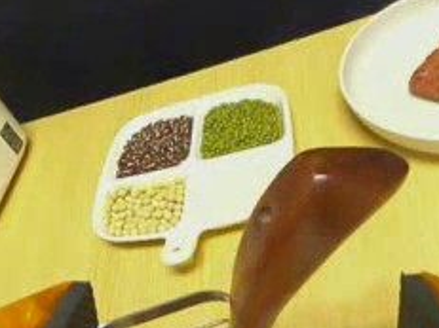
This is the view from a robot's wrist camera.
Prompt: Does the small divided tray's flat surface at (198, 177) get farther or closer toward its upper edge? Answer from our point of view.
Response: Farther.

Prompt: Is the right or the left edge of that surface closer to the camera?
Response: Right.

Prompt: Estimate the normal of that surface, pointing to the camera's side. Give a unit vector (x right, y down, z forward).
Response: [-0.39, -0.67, -0.63]

